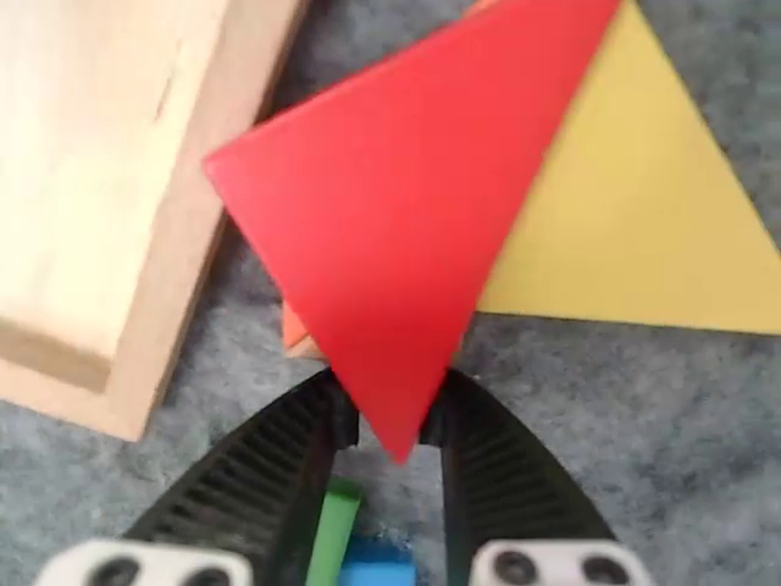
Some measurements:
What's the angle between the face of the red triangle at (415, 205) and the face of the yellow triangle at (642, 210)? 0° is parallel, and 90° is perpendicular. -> 12°.
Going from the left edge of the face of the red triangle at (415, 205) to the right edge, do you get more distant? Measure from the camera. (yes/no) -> Yes.
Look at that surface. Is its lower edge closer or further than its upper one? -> Further.
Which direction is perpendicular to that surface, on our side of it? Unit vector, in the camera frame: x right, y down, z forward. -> x=0.14, y=0.42, z=-0.90
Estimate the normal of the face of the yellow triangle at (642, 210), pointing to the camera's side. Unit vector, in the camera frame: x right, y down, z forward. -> x=-0.07, y=0.45, z=-0.89
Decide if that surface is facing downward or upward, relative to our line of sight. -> Down.
